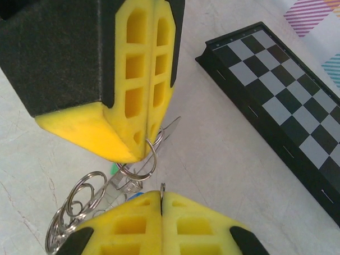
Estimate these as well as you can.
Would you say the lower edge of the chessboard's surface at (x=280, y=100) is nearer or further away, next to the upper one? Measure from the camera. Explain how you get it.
Normal (right, down, forward): x=0.33, y=-0.43, z=-0.84
Result: nearer
